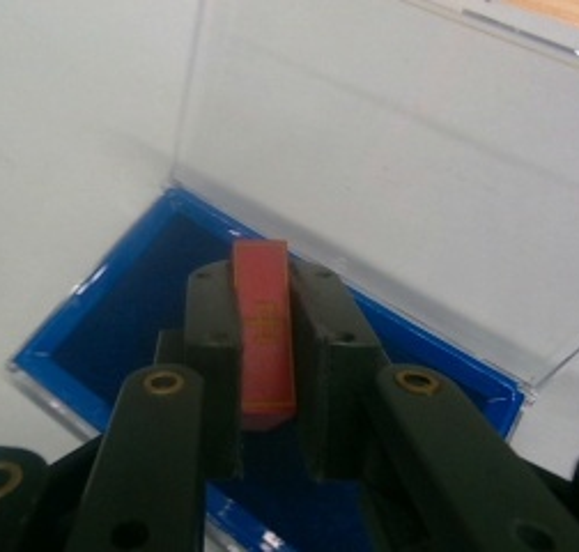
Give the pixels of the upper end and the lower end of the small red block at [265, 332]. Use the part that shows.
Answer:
[259, 239] and [272, 428]
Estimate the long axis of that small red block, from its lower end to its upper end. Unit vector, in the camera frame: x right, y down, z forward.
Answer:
(-0.08, -0.90, 0.42)
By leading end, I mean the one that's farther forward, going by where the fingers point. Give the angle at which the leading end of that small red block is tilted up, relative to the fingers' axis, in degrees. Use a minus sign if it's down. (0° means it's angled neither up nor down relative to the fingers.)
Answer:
46
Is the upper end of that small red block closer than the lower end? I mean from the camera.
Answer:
No.
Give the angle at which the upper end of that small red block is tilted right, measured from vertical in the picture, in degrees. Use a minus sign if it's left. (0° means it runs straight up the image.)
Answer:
-4
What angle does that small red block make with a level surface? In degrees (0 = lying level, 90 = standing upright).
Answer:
1°.
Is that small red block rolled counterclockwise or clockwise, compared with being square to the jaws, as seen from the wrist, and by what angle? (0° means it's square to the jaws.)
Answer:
Counterclockwise by 2°.
